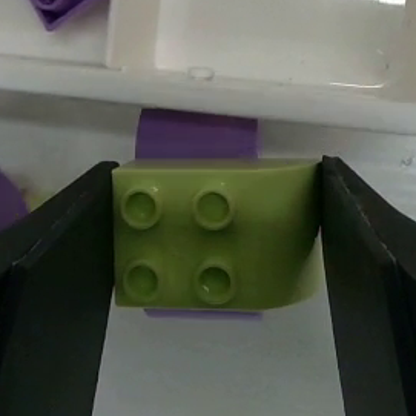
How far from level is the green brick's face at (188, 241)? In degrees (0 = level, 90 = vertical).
7°
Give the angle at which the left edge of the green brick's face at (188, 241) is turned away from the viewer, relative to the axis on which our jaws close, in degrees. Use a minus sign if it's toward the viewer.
1
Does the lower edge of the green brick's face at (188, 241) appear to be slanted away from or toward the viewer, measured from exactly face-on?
Away
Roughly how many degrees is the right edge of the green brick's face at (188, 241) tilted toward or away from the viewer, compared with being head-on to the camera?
6° toward
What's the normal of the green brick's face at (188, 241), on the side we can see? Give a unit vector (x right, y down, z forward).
(-0.07, 0.18, -0.98)
